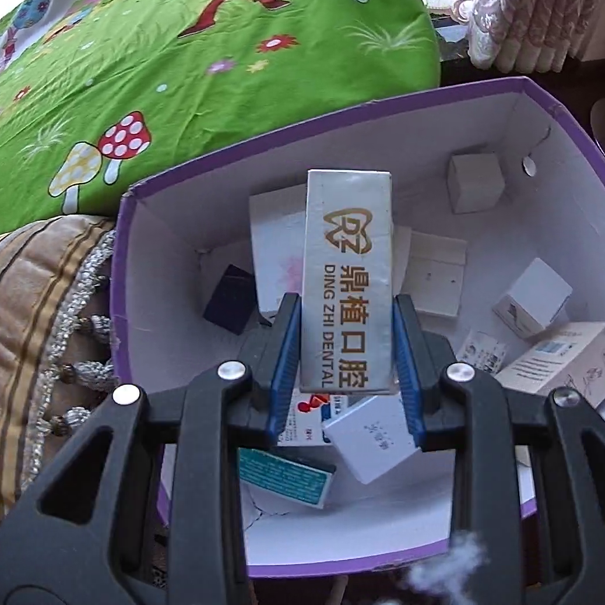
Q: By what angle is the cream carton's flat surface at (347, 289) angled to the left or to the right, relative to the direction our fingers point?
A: 2° to the right
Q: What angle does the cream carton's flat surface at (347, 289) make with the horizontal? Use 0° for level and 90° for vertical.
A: 12°
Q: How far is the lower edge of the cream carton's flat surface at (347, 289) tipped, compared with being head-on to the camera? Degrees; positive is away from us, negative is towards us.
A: -6
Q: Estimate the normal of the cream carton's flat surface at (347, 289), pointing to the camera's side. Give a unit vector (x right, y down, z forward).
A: (-0.10, -0.07, -0.99)
